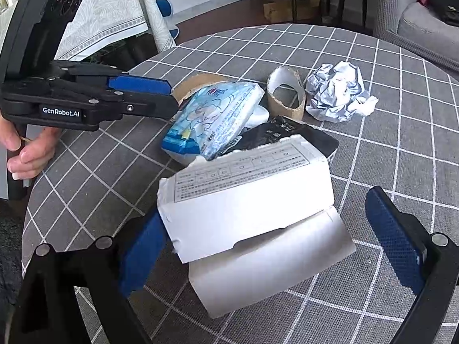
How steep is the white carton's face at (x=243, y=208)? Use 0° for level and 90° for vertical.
52°
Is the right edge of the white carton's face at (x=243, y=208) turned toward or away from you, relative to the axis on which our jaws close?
away
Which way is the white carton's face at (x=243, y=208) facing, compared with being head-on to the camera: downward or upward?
down
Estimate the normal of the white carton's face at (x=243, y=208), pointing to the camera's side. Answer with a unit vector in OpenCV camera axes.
[0.04, 0.26, -0.97]
